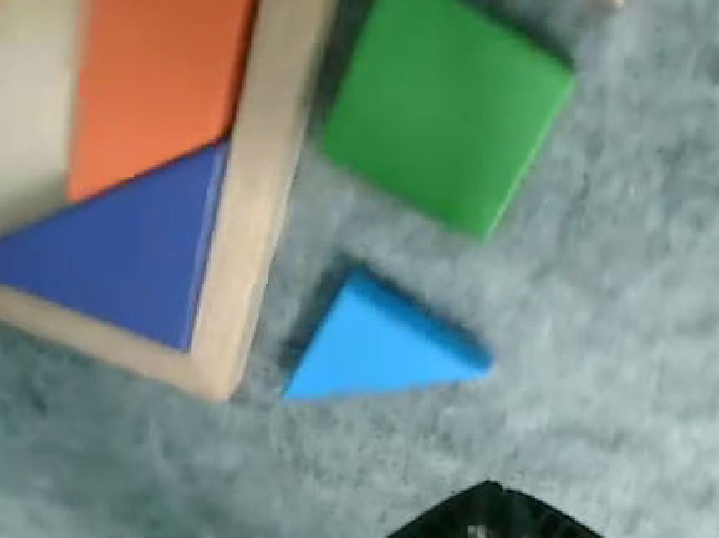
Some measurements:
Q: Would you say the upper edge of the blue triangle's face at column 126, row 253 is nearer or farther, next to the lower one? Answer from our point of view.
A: Nearer.
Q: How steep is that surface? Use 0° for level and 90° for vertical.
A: 1°.
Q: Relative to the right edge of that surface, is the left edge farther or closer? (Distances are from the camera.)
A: Farther.
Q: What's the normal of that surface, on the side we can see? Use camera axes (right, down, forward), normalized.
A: x=-0.27, y=0.40, z=-0.88
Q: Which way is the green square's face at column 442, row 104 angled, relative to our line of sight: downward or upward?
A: Downward.
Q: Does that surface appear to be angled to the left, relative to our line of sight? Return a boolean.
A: True
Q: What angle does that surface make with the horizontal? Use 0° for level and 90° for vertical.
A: 1°.
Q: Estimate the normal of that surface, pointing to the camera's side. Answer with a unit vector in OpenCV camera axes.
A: x=-0.29, y=0.38, z=-0.88
